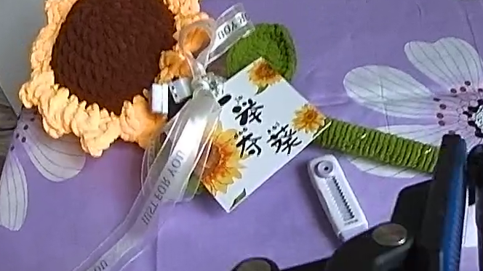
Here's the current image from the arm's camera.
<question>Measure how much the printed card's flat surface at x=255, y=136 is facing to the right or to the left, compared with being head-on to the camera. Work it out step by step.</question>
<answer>Normal (right, down, forward): (-0.15, -0.49, -0.86)
Result: 8° to the left</answer>
